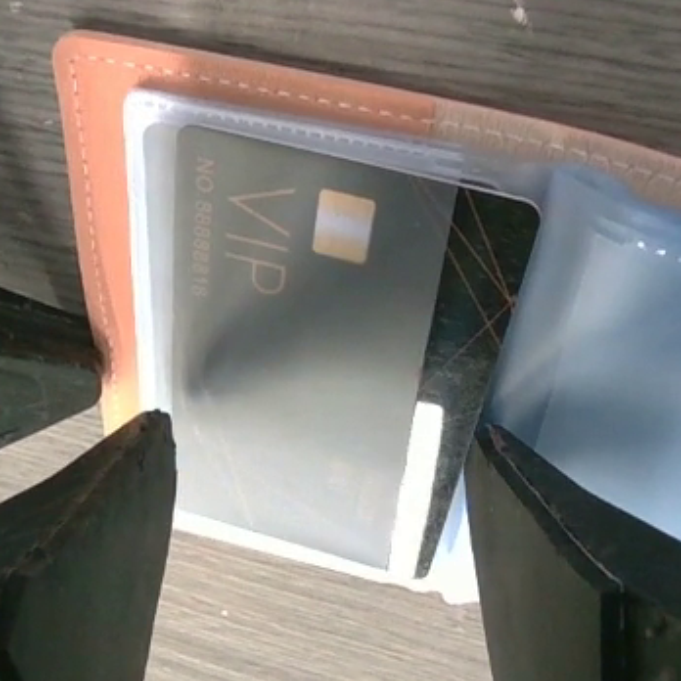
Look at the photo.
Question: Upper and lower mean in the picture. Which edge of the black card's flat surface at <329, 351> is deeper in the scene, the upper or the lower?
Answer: The lower edge.

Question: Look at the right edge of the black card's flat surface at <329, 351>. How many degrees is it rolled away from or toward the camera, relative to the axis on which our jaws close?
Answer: 17 degrees toward the camera.

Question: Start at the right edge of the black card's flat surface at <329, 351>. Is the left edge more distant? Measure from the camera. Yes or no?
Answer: Yes.

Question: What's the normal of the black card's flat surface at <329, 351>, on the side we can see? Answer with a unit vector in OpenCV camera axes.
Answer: x=-0.29, y=0.56, z=-0.77

